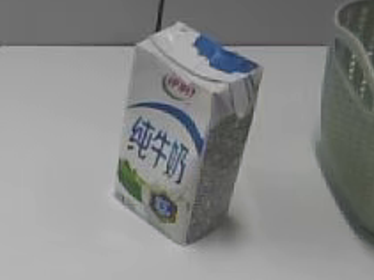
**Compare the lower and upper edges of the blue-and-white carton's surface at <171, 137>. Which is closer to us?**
upper

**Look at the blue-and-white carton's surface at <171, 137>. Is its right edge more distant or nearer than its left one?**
nearer

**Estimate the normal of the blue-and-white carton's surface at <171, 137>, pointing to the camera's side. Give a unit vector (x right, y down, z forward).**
(-0.71, 0.24, -0.66)

